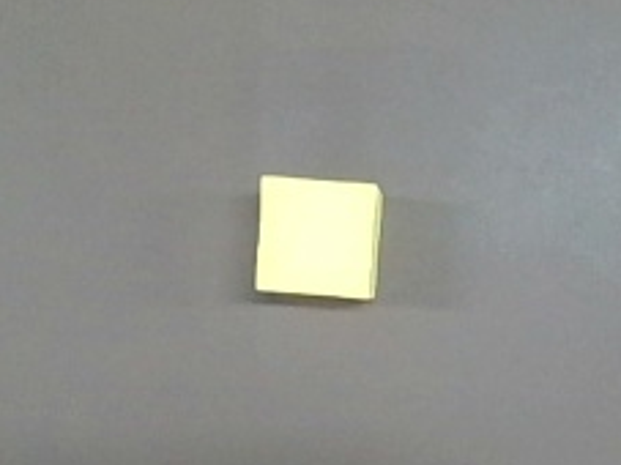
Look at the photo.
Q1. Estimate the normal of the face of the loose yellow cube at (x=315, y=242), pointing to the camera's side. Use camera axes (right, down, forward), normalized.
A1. [-0.10, -0.05, -0.99]

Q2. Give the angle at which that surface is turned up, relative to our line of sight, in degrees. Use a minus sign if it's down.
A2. 2

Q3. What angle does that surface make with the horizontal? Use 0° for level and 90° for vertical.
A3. 2°

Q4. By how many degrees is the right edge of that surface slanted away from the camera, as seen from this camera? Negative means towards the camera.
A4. -6

